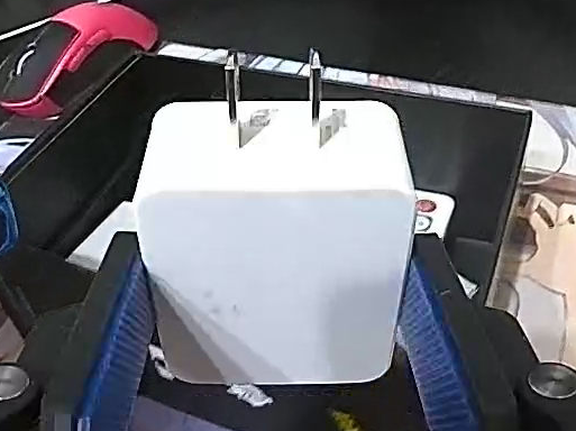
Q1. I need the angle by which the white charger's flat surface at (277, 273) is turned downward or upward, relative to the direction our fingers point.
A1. 16 deg downward

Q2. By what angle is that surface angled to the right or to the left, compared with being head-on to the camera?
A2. 6 deg to the left

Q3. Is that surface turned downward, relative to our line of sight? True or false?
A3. true

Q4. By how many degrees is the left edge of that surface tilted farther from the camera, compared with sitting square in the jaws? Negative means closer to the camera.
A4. 5

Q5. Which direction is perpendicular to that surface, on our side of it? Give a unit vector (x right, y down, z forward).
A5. (-0.06, 0.66, -0.75)

